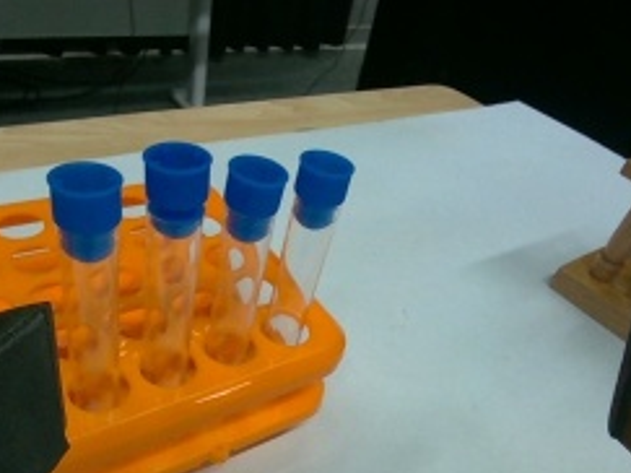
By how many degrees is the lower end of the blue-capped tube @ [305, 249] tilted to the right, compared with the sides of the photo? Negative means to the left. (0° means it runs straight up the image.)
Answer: -15
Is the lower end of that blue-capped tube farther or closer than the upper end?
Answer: Farther.
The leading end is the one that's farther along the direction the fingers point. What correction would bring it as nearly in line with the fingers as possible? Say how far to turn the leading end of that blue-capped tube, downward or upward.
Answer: Turn it upward by 67 degrees.
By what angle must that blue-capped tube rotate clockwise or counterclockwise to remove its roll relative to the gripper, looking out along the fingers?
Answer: Turn it counterclockwise by 12 degrees.
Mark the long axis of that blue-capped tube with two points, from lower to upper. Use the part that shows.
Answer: [280, 343] and [331, 152]
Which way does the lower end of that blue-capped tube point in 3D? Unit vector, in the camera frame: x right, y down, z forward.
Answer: [-0.22, 0.81, 0.55]
